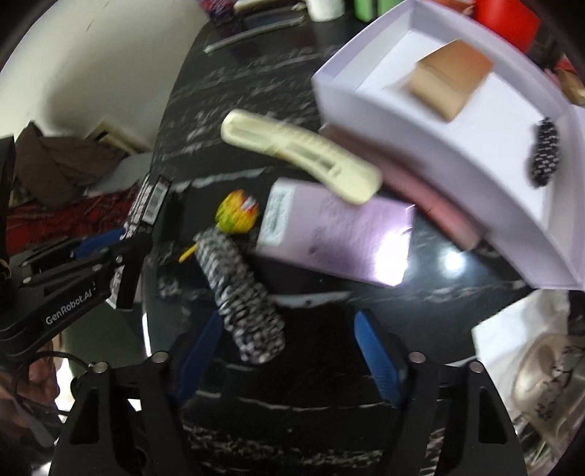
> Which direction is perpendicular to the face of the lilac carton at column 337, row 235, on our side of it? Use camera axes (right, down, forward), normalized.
x=-0.23, y=-0.16, z=-0.96
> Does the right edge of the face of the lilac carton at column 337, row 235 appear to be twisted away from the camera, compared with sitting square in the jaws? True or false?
False.
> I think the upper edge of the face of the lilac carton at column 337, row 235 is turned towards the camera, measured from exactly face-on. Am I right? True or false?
False.
